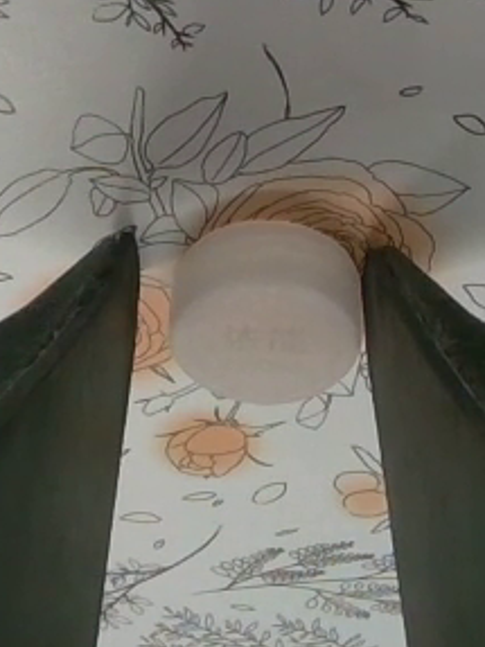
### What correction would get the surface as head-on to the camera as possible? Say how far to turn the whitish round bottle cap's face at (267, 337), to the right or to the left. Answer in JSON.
{"turn": "right", "degrees": 1}

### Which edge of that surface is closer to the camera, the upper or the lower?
the upper edge

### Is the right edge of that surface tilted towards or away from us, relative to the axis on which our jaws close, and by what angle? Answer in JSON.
{"direction": "towards", "degrees": 1}

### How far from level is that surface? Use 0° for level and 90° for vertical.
8°

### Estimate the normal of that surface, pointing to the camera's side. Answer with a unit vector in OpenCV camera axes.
x=-0.03, y=0.64, z=-0.77

